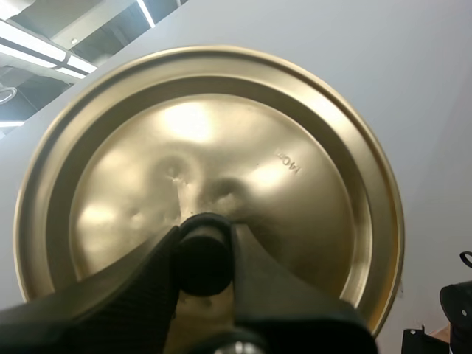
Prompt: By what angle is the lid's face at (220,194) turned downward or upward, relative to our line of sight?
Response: downward by 7°

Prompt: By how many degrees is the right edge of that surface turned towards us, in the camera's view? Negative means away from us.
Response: 5

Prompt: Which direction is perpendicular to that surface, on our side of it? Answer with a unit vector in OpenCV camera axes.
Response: x=-0.02, y=0.05, z=-1.00

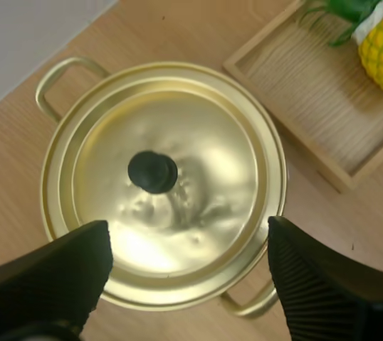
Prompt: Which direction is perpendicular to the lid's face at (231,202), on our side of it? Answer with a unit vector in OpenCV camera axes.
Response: x=-0.16, y=-0.17, z=-0.97

